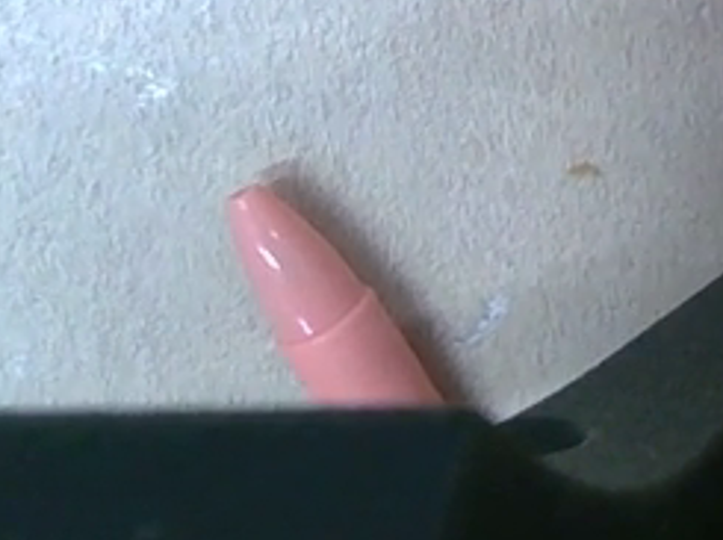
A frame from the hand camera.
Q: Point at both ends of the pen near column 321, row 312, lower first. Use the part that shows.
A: column 409, row 427 and column 233, row 195
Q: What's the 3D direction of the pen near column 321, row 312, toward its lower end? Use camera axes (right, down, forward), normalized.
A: x=0.56, y=0.79, z=0.24
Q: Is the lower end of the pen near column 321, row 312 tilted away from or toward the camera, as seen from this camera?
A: Away.
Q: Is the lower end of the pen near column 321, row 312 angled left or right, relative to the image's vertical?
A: Right.
